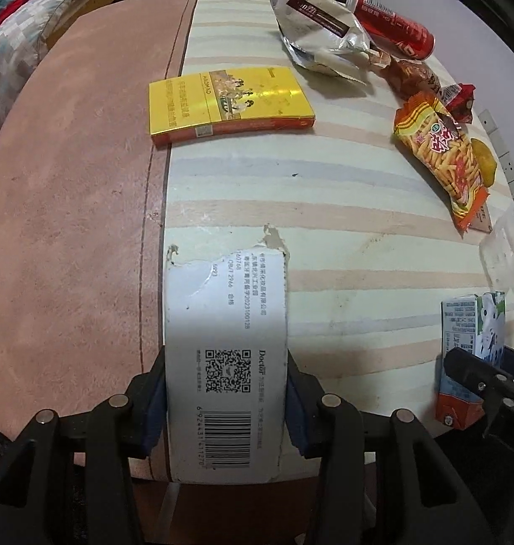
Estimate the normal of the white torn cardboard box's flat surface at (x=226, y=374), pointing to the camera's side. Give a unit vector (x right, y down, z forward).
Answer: x=0.11, y=-0.16, z=-0.98
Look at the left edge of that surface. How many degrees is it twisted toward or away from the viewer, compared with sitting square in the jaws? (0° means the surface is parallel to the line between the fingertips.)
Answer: away by 2 degrees
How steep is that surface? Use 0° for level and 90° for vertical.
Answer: 1 degree
